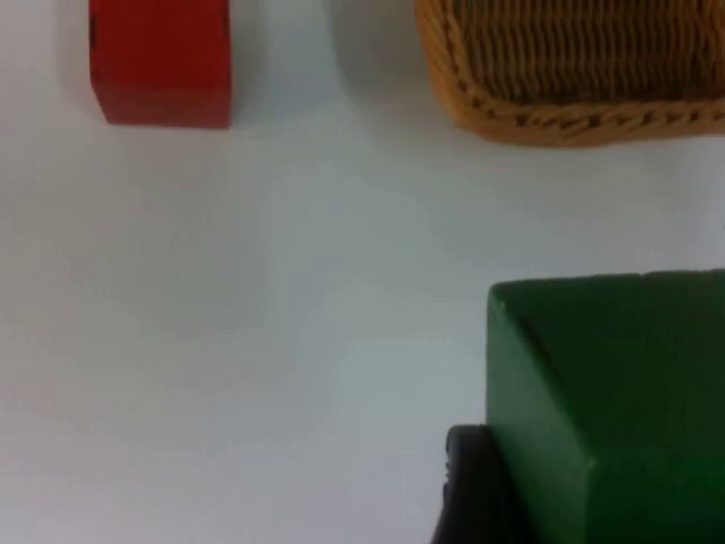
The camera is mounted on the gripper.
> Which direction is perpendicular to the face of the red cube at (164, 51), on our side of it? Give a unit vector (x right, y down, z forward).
x=0.21, y=-0.05, z=-0.98
